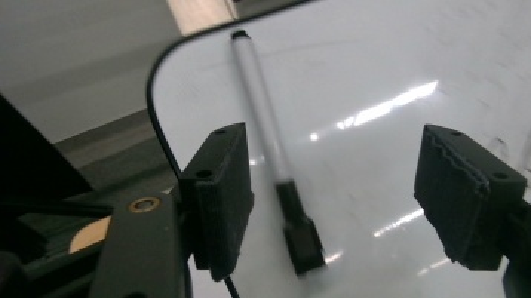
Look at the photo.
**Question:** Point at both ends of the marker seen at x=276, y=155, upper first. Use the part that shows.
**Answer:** x=238, y=30 and x=311, y=271

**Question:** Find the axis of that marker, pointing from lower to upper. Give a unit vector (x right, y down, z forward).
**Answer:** (-0.28, -0.95, 0.15)

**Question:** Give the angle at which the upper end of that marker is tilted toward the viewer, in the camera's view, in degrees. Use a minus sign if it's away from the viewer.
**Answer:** -8

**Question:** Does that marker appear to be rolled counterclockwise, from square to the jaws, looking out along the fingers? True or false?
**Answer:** True.

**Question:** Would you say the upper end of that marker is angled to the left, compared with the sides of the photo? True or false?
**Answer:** True.

